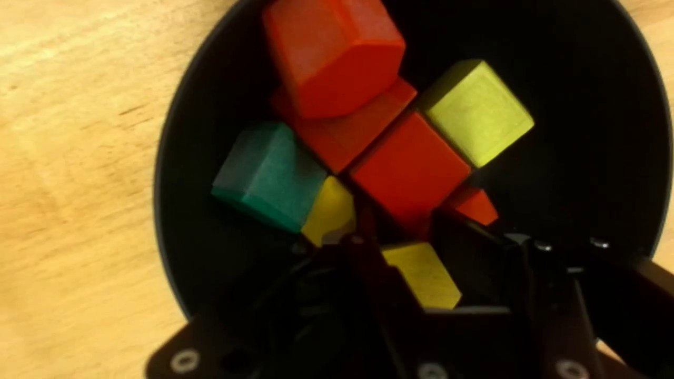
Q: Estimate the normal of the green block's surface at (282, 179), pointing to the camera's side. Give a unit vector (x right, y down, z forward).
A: (0.65, -0.04, -0.76)
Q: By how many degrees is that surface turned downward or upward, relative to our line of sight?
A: Up by 4 degrees
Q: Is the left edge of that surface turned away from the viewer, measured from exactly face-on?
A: Nope
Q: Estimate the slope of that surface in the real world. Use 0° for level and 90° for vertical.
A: 38 degrees
